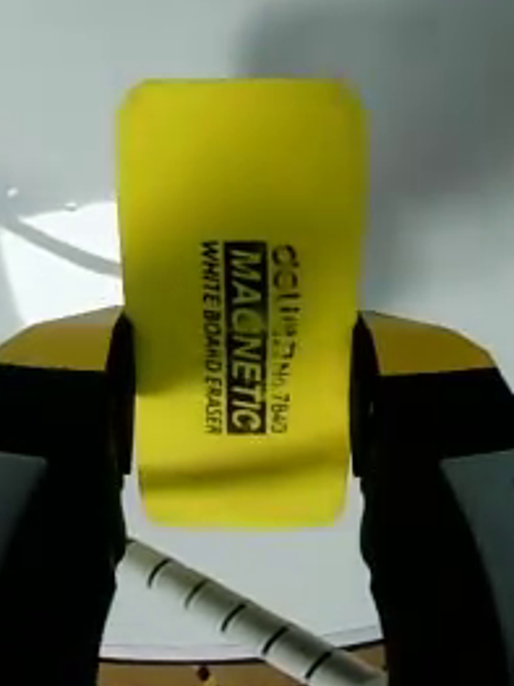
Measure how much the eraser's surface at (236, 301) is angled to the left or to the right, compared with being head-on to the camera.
3° left

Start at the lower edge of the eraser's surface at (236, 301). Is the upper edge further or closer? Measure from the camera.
Closer

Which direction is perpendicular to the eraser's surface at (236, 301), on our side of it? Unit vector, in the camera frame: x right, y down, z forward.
[-0.01, 0.40, -0.92]

